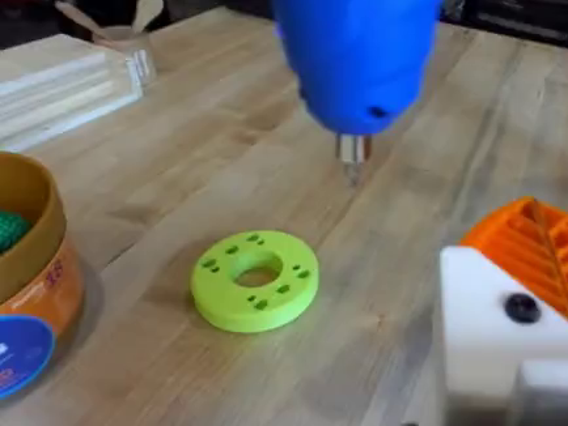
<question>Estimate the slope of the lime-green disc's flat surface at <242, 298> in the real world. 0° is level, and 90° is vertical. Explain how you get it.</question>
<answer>Normal (right, down, forward): (-0.08, -0.77, -0.63)
Up: (-0.06, -0.77, -0.63)
Result: 1 degree</answer>
